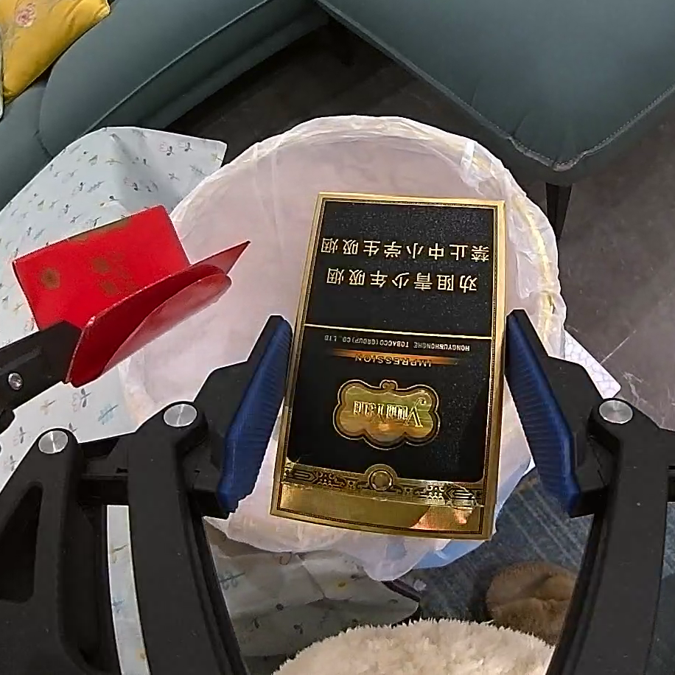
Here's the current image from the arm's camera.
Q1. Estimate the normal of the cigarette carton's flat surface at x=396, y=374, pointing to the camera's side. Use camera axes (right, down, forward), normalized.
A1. x=-0.21, y=-0.21, z=-0.96

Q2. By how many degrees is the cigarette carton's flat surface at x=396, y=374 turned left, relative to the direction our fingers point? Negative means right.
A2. 7

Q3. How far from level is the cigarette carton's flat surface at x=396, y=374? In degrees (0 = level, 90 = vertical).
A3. 12 degrees

